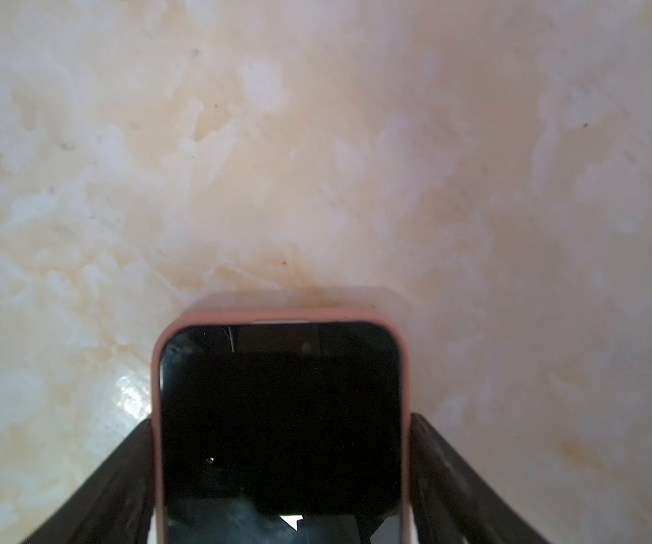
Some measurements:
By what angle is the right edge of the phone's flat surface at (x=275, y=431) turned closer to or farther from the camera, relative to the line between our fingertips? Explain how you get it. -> Normal (right, down, forward): (0.18, 0.02, -0.98)
Line between the fingertips: (0.99, 0.01, 0.13)
Result: 3° farther
